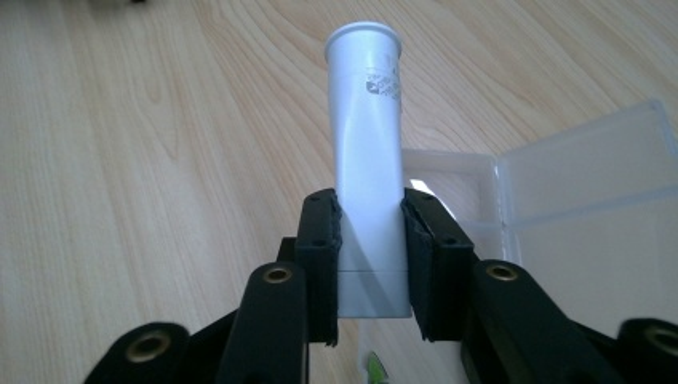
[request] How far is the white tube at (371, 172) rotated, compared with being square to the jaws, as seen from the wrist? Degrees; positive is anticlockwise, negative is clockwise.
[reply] 1
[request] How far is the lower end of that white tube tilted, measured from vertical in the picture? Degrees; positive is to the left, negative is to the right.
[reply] -2
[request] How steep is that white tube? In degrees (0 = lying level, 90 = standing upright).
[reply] 15 deg.
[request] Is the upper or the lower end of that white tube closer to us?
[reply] Lower.
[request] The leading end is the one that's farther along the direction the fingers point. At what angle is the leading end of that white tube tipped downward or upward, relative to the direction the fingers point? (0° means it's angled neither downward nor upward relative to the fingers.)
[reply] 63 deg up.
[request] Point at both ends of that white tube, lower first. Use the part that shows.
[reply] (375, 316) and (366, 22)
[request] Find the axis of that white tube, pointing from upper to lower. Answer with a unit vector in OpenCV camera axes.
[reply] x=0.02, y=0.99, z=-0.16
